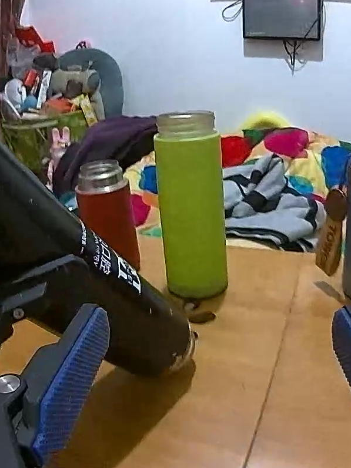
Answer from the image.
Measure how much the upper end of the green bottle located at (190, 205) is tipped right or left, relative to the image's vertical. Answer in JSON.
{"direction": "left", "degrees": 6}
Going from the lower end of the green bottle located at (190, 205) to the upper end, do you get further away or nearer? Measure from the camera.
nearer
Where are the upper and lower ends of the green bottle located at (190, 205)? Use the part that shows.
(181, 112) and (200, 298)
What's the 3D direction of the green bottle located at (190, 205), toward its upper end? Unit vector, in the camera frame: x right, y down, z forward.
[-0.11, -0.91, -0.40]
